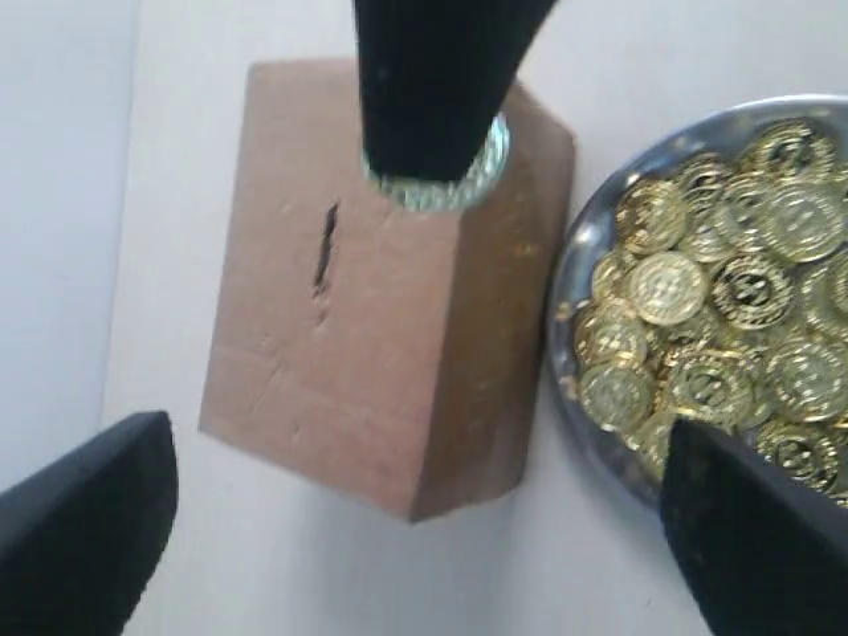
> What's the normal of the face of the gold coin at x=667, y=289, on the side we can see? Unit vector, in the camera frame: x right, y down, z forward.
[-0.53, -0.13, -0.84]
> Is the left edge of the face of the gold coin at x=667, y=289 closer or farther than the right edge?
farther
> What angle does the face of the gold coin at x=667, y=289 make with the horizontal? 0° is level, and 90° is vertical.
6°
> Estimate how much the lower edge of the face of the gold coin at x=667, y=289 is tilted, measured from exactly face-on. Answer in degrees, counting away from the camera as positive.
-10
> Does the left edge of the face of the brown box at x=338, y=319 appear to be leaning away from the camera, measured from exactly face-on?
yes
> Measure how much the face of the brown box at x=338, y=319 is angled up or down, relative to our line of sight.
up by 3°
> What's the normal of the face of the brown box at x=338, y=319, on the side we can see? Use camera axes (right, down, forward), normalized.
[-0.54, -0.05, -0.84]
